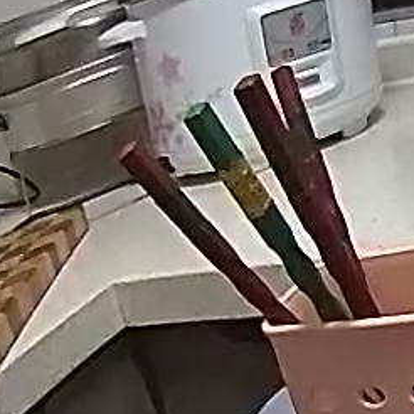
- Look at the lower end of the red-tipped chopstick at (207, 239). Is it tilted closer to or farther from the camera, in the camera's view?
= farther
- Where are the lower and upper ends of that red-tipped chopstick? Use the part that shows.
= (291, 331) and (127, 147)
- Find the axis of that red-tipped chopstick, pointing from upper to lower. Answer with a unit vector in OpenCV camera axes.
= x=0.65, y=0.70, z=0.29
